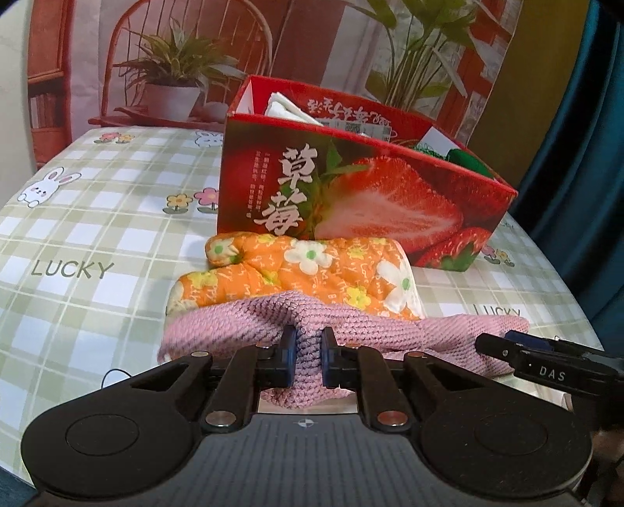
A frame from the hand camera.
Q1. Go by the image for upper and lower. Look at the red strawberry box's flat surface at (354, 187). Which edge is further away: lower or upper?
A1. the lower edge

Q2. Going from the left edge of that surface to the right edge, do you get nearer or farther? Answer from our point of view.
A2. farther

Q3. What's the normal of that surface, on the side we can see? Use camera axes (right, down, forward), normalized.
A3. (0.11, 0.69, -0.71)

